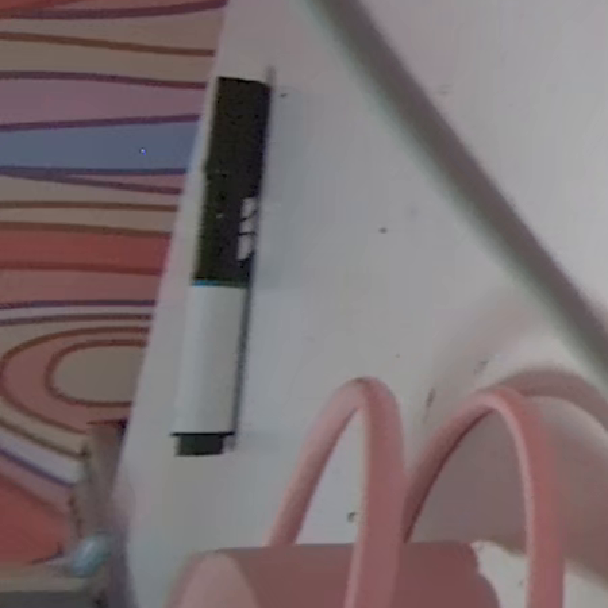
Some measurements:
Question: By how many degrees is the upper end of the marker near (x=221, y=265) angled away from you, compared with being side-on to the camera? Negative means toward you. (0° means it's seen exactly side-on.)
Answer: 6

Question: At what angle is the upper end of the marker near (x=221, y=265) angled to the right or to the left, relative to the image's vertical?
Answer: To the right by 6 degrees.

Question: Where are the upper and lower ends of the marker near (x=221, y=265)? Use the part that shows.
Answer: (x=240, y=77) and (x=202, y=455)

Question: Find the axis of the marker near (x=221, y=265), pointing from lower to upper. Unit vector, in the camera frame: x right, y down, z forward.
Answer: [0.07, -0.99, 0.08]

